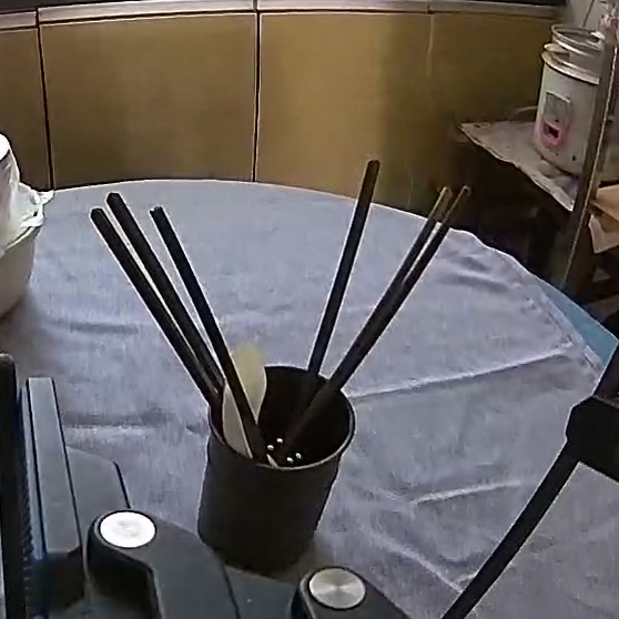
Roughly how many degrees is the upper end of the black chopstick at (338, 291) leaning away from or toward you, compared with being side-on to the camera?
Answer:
3° toward.
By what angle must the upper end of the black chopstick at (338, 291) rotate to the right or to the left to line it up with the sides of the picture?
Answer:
Turn it 17° left.
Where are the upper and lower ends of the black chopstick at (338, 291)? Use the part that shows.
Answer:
(373, 158) and (294, 421)
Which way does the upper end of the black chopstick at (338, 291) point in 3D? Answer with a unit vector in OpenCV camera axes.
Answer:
x=0.30, y=-0.95, z=-0.09
